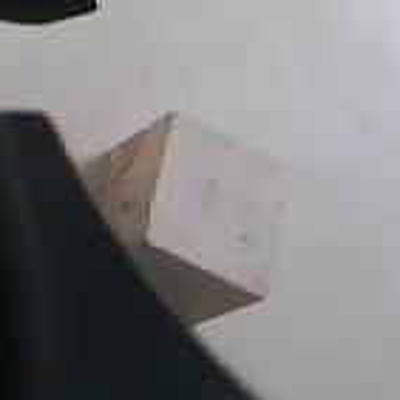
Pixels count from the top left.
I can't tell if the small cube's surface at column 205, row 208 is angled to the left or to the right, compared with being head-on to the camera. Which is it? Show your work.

Normal (right, down, forward): (0.48, -0.25, -0.84)
Result: Right.

